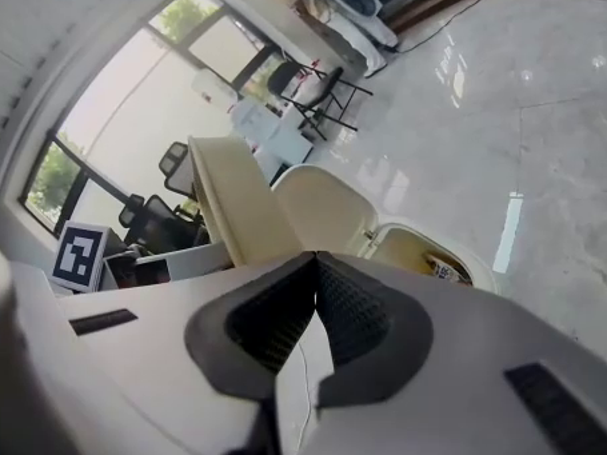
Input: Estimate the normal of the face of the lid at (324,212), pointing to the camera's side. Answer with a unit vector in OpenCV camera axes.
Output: (0.21, 0.47, -0.86)
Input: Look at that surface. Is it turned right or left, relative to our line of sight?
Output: Right
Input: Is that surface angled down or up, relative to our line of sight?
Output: Down
